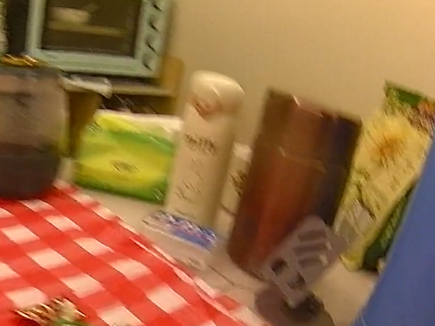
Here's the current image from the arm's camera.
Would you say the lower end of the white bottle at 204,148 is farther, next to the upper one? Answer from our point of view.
yes

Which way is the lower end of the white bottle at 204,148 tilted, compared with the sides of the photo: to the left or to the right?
left

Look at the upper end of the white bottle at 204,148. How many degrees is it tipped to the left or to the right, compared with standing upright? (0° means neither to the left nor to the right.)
0 degrees

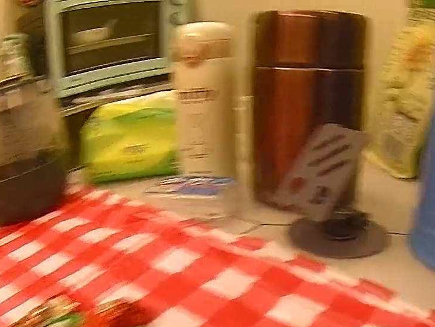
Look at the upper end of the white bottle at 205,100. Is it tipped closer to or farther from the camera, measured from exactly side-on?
closer

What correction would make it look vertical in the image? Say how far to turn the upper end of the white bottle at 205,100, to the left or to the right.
turn it right by 3 degrees

